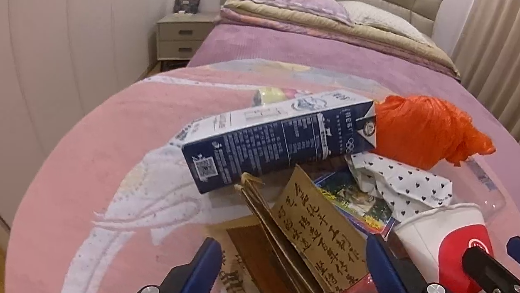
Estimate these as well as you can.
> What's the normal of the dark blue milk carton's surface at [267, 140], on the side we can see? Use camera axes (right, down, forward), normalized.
(0.04, 0.23, -0.97)
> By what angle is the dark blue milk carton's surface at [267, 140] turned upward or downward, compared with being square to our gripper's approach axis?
down by 5°
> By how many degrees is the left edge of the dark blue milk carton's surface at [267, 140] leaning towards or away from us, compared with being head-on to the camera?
towards by 4°
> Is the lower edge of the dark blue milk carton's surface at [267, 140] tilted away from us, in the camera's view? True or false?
true
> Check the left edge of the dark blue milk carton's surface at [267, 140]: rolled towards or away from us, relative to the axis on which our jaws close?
towards
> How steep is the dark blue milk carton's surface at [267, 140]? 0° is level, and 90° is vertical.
62°
